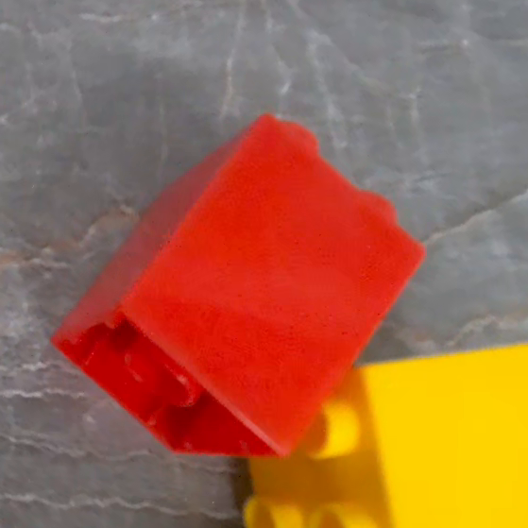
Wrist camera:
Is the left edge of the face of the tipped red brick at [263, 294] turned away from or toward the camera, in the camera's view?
Toward the camera.
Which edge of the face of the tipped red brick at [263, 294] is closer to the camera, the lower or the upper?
The lower edge.
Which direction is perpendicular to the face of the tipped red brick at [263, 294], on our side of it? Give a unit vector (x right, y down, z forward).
x=0.56, y=-0.22, z=-0.80
